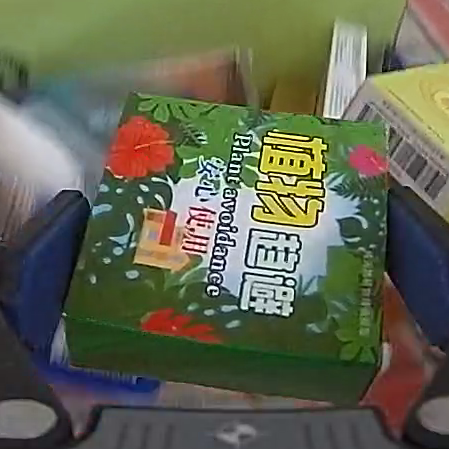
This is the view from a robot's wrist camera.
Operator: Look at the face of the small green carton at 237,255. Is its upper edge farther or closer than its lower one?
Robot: farther
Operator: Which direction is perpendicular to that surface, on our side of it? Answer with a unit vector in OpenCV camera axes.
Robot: (0.04, -0.51, -0.86)
